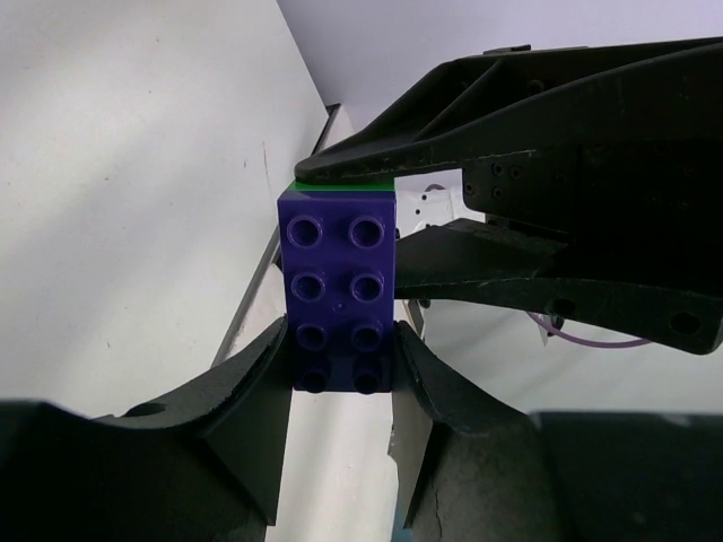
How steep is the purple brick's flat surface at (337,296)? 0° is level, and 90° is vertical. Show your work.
Normal (right, down, forward): x=-0.02, y=0.36, z=-0.93
Up: x=0.92, y=-0.09, z=-0.39
Result: 72 degrees

